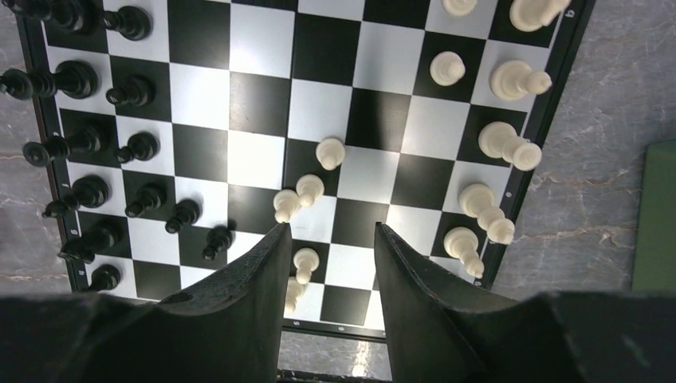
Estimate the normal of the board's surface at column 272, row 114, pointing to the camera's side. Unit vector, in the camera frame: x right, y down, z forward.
x=-0.02, y=0.37, z=-0.93
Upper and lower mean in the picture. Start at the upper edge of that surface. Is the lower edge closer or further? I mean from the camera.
further
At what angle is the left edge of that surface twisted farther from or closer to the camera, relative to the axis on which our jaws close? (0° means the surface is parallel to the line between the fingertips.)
farther from the camera by 2 degrees
